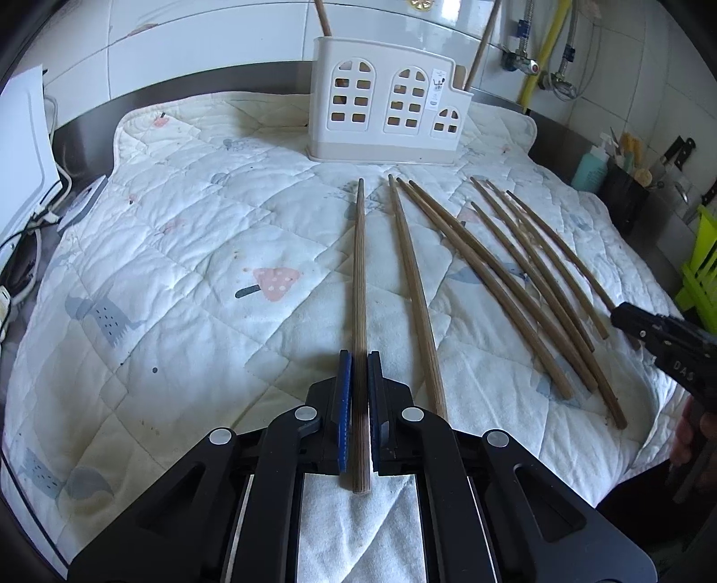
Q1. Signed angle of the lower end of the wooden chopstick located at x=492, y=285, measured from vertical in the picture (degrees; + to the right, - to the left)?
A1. 38

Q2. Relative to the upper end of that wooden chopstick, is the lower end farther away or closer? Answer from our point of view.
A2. Closer

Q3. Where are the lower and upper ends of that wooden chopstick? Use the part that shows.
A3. x=570, y=398 and x=400, y=182

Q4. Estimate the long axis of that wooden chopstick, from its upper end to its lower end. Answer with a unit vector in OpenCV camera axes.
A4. (0.36, 0.73, -0.59)

